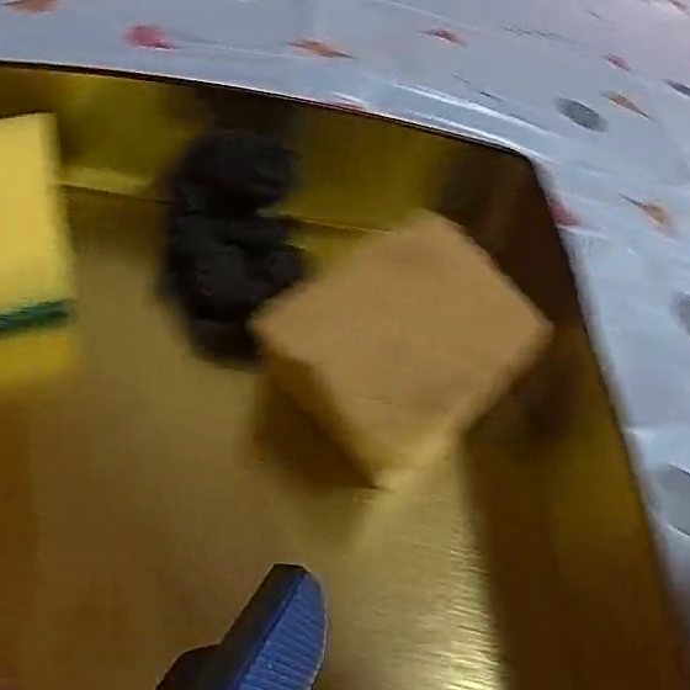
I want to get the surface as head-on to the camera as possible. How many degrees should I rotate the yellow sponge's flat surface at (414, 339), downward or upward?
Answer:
turn it downward by 37 deg
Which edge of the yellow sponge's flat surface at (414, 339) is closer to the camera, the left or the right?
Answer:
the left edge
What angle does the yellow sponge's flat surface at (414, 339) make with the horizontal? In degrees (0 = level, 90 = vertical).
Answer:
5 deg
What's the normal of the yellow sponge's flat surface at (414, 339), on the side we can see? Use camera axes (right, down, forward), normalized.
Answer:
(0.25, -0.56, -0.79)
